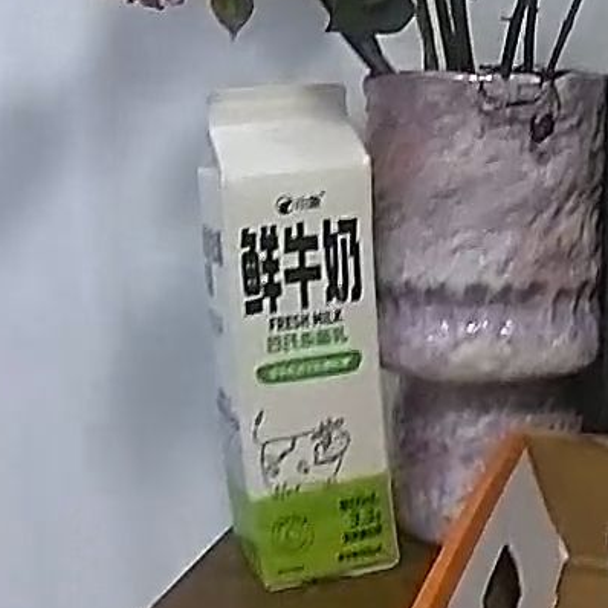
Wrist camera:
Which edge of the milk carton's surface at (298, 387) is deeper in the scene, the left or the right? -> The right edge.
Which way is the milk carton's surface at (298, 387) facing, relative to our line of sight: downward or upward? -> Downward.
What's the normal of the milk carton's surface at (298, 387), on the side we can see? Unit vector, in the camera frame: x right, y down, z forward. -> x=0.24, y=0.16, z=-0.96
